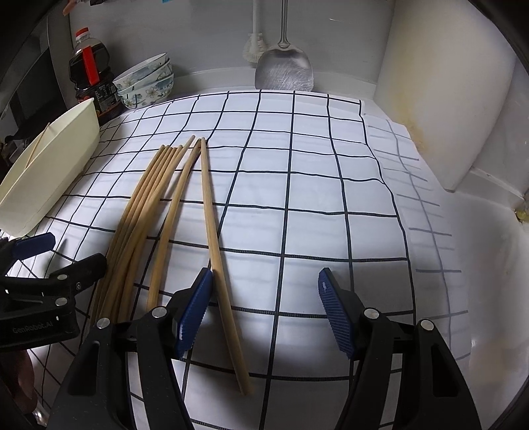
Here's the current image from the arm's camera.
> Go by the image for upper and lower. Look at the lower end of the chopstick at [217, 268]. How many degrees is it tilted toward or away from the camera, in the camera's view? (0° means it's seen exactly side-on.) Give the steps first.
Ends: lower [248, 394]; upper [202, 138]
Axis, upper to lower (right, down, forward): [0.26, 0.76, -0.59]
Result: 39 degrees toward
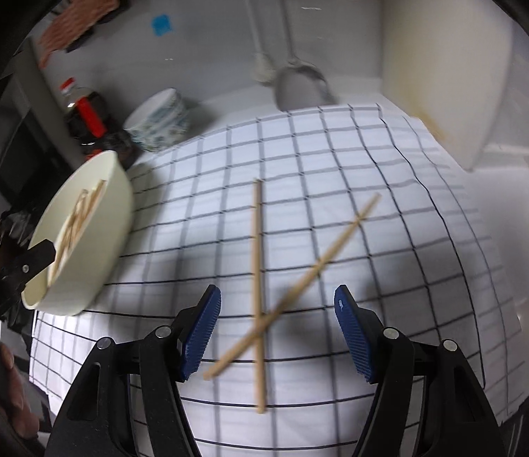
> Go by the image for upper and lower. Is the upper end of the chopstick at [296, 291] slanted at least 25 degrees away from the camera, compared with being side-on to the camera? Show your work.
Ends: upper [379, 194]; lower [204, 379]
Axis, lower to upper (right, down, forward): [0.71, -0.65, 0.27]
Result: no
